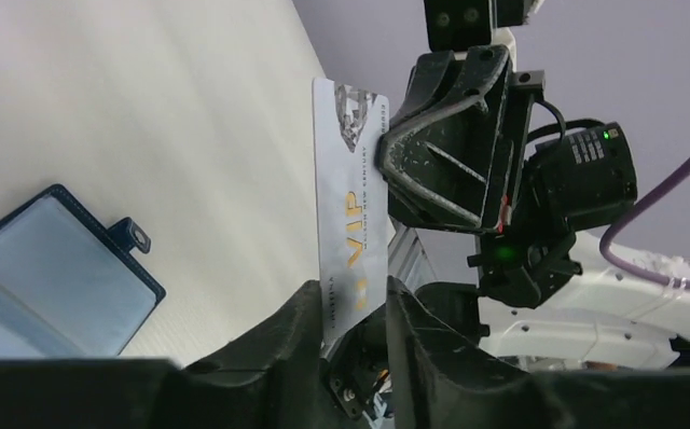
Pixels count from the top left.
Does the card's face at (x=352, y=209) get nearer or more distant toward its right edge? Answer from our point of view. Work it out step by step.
Normal (right, down, forward): (0.84, 0.05, -0.54)
Result: More distant
